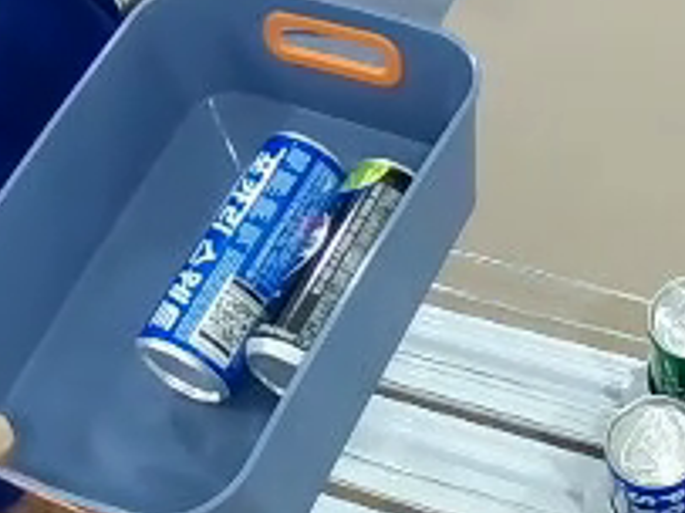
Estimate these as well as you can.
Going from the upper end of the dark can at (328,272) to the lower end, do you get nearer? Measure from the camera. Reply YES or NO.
YES

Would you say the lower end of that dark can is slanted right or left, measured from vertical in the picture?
Left.

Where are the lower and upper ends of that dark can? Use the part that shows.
(263,384) and (395,161)

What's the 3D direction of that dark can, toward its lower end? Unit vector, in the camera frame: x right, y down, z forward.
(-0.48, 0.81, -0.35)

